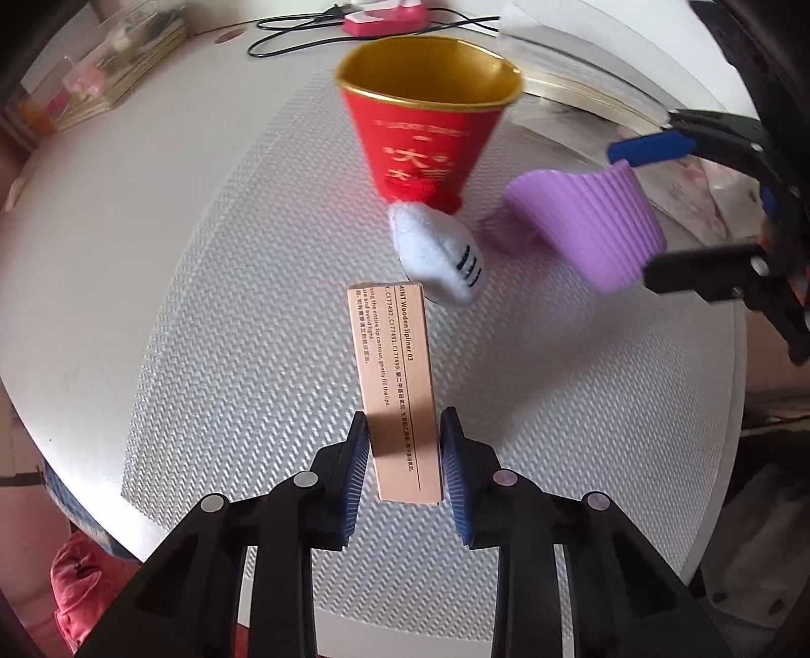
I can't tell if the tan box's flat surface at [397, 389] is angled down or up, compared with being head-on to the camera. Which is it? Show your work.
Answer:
Normal (right, down, forward): x=-0.09, y=0.11, z=-0.99
Result: down
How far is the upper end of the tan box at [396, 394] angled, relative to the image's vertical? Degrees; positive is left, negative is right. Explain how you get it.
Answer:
Ends: upper [382, 281]; lower [412, 507]
Result: 7
